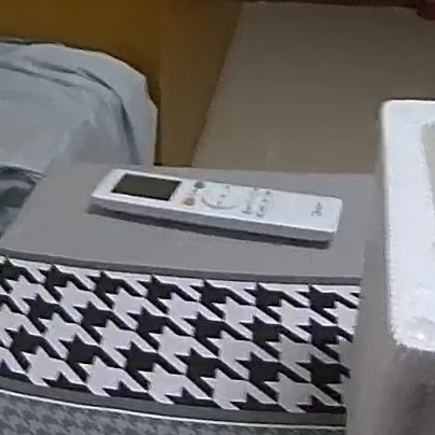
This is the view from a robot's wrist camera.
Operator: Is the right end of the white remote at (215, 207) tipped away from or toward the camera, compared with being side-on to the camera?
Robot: toward the camera
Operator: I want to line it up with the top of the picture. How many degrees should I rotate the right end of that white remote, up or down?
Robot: turn it 9° up
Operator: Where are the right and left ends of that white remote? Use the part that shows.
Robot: (339, 224) and (92, 187)
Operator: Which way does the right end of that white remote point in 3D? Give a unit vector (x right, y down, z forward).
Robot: (0.97, 0.15, -0.20)
